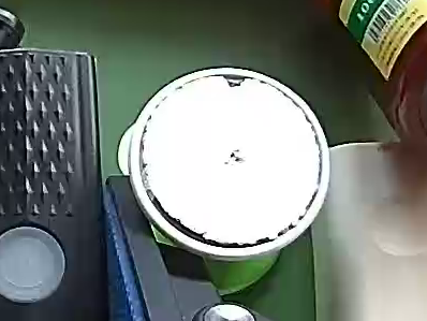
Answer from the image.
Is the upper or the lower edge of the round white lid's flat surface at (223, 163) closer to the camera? The lower edge.
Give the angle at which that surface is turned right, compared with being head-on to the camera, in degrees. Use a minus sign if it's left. 12
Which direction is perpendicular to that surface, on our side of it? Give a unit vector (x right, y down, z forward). [0.17, -0.43, -0.89]
